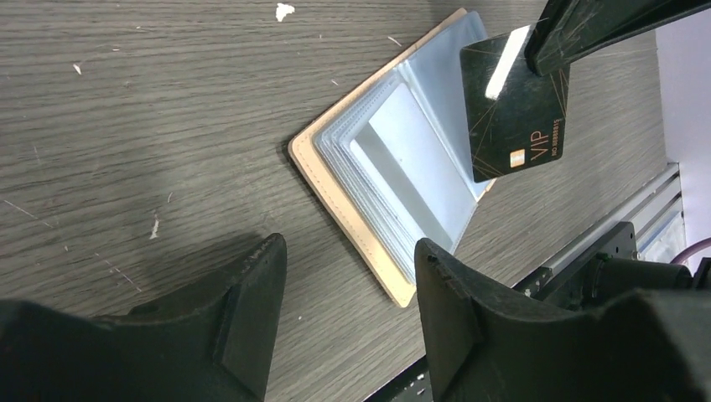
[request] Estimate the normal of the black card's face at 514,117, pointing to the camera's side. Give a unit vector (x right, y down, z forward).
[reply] [0.06, 0.61, -0.79]
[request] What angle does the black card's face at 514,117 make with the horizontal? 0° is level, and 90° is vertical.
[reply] 47°
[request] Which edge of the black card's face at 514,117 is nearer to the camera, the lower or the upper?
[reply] Upper
